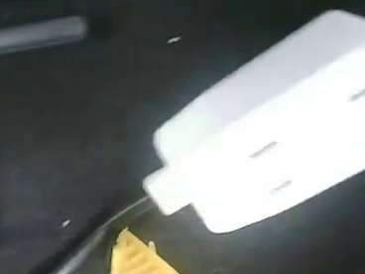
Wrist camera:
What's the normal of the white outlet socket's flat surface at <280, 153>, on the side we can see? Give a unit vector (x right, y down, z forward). (0.25, 0.38, -0.89)
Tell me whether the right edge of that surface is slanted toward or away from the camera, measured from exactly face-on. away from the camera
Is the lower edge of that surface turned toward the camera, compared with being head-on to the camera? no
